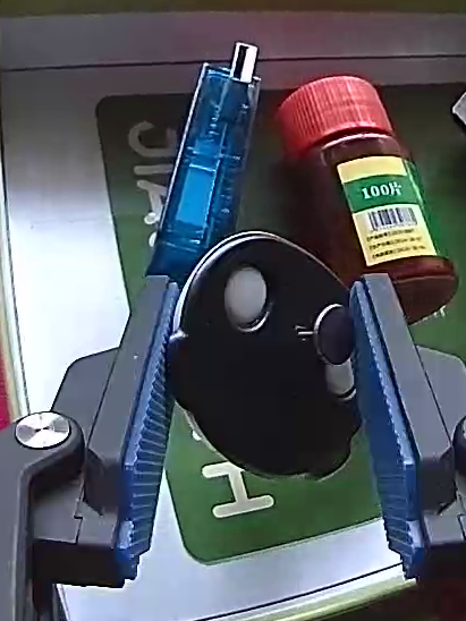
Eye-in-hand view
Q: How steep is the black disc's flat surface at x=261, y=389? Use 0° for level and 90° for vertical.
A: 26 degrees
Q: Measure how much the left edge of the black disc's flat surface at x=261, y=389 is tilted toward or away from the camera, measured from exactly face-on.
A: toward by 16 degrees
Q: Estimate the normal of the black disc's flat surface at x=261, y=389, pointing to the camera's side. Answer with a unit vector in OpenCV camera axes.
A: x=0.23, y=0.04, z=-0.97
